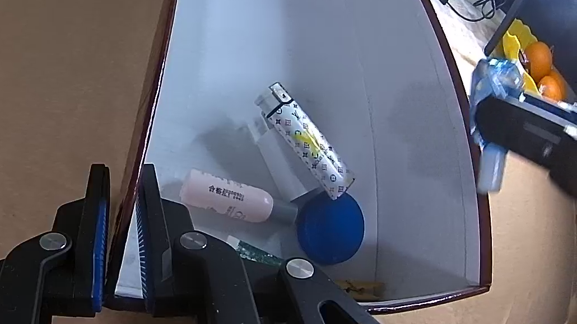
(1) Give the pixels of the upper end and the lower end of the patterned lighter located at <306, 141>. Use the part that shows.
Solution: <264, 92> and <346, 191>
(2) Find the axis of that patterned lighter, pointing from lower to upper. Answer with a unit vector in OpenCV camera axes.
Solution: [-0.65, -0.76, -0.06]
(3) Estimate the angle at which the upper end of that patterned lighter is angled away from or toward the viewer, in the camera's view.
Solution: Toward by 3 degrees.
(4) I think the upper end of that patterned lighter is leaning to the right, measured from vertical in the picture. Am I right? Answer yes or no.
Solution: No.
